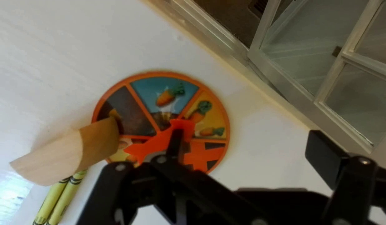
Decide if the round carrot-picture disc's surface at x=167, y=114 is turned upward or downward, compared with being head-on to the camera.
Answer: down
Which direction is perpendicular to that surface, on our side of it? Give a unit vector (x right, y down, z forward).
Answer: [0.04, 0.48, -0.87]
